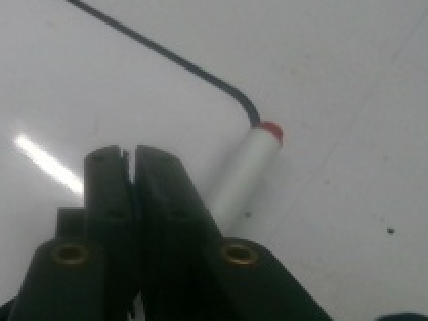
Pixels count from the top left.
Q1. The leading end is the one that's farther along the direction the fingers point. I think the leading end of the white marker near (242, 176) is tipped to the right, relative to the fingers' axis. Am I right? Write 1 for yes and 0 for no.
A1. 1

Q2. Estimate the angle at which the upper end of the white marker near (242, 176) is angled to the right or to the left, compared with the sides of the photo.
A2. right by 32 degrees

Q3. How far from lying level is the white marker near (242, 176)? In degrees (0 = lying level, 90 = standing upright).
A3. 1 degree

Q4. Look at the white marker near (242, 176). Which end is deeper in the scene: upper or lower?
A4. upper

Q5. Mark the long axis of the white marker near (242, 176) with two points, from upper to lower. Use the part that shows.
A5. (274, 124) and (211, 226)

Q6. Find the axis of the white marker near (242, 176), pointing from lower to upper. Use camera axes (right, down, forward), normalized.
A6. [0.43, -0.66, 0.61]

